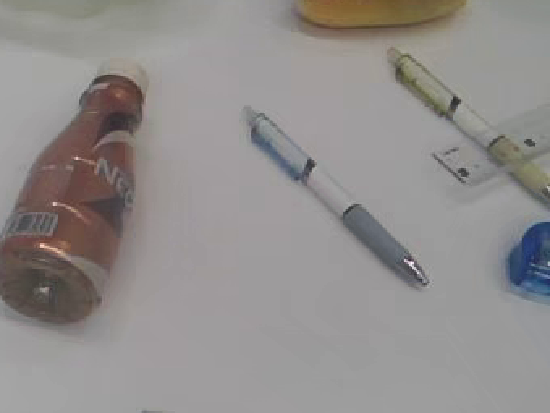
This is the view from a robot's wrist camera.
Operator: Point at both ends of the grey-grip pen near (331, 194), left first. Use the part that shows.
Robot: (242, 110) and (427, 285)
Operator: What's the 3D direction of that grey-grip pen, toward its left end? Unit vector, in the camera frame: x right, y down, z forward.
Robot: x=-0.62, y=-0.66, z=0.42
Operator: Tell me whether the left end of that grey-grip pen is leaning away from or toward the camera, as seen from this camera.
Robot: away
